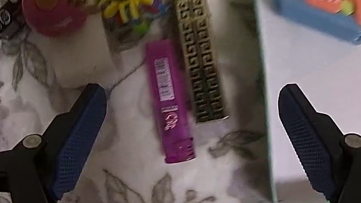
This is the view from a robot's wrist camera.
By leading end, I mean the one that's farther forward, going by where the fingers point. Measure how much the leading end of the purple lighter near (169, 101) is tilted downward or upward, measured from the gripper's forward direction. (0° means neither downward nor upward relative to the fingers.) 61° upward
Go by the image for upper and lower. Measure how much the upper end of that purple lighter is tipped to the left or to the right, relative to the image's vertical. 9° to the left
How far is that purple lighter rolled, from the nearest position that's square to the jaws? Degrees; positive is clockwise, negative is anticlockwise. -11
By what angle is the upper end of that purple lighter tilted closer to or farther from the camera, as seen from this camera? 3° closer to the camera
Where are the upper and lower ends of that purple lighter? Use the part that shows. (160, 40) and (180, 162)
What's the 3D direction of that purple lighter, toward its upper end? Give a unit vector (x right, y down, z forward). [-0.16, -0.99, -0.06]
